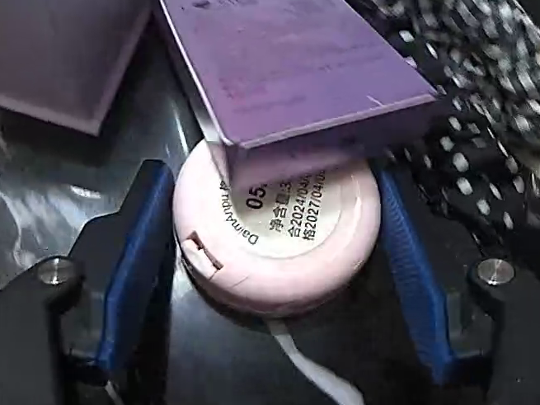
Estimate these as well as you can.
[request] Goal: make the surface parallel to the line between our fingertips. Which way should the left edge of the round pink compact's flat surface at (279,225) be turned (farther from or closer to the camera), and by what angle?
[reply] Turn it farther from the camera by 5°.
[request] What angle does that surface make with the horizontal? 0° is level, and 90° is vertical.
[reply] 4°.
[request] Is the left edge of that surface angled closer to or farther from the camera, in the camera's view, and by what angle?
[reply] Closer to the camera by 7°.
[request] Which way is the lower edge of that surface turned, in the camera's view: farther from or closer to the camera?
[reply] Closer to the camera.
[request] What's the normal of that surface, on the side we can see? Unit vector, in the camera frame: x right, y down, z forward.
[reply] x=0.10, y=-0.29, z=-0.95
